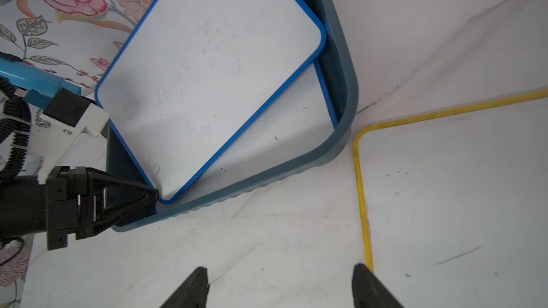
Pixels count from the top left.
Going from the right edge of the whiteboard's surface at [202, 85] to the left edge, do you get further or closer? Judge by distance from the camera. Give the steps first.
Normal (right, down, forward): x=-0.37, y=0.00, z=-0.93
Result: further
